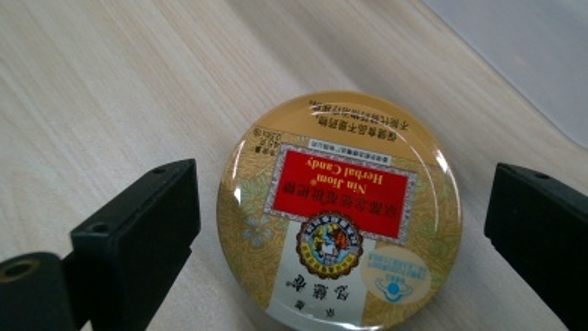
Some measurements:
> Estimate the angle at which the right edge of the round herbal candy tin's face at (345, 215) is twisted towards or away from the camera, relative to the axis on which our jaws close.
1 degree towards the camera
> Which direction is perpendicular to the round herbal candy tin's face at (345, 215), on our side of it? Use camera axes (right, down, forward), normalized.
(-0.06, -0.20, -0.98)
